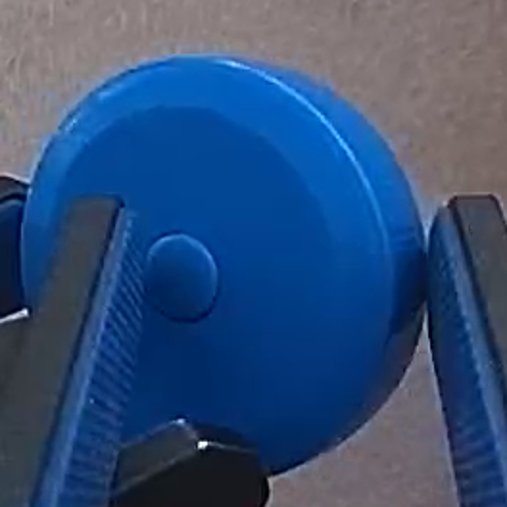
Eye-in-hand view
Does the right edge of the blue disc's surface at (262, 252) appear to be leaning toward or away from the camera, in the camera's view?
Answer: Toward.
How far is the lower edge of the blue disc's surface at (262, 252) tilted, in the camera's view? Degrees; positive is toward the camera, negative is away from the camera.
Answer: -7
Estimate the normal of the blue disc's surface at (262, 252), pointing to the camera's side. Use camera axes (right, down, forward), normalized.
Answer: (-0.41, 0.11, -0.91)
